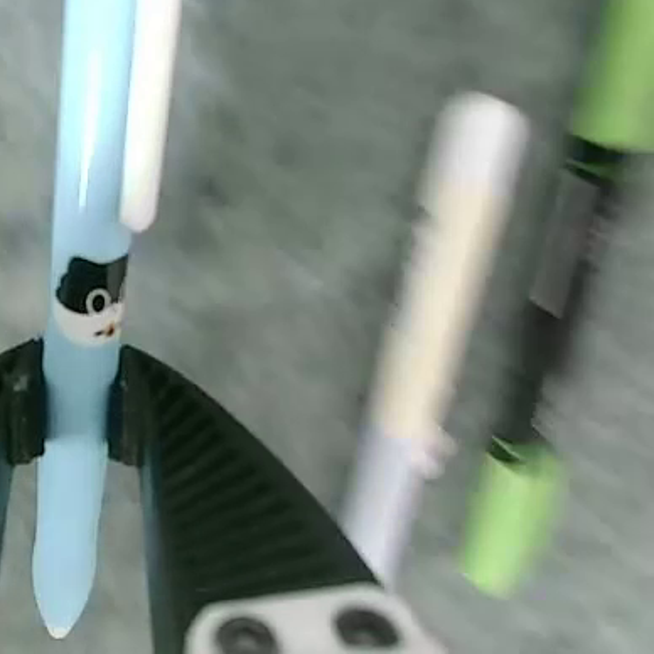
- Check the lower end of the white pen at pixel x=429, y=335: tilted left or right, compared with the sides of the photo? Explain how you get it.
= Ends: lower x=368, y=576; upper x=492, y=95
Result: left
